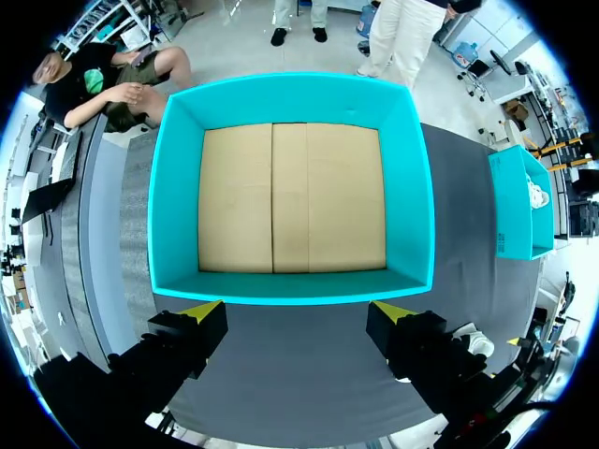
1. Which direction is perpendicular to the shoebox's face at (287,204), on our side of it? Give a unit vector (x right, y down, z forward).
(0.02, -0.03, -1.00)
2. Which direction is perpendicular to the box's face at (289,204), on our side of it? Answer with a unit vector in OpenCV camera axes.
(0.02, -0.03, -1.00)
